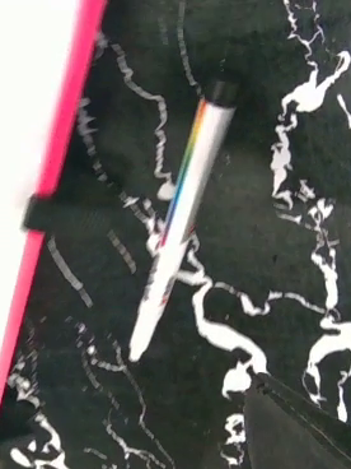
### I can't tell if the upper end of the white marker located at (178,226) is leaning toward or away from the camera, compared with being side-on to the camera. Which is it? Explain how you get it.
Ends: upper (224,80); lower (134,361)
Axis, lower to upper (right, down, forward): x=0.24, y=-0.76, z=-0.60
Result: toward the camera

